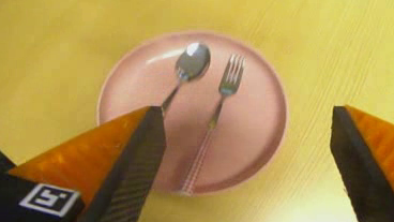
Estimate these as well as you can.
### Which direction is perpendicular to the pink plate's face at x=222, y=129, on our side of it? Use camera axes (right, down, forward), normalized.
[-0.15, -0.26, -0.95]

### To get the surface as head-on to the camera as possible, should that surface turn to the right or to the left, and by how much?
turn it 5° right

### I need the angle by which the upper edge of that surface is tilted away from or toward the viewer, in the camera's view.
12° away

